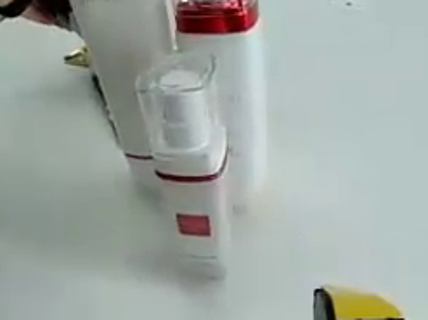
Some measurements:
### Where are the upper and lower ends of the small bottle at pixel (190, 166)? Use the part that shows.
(169, 55) and (206, 278)

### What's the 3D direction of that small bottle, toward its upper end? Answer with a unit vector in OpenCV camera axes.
(-0.10, -0.78, -0.61)

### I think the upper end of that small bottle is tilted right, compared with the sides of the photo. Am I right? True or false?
False

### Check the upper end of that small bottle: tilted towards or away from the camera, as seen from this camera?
Towards

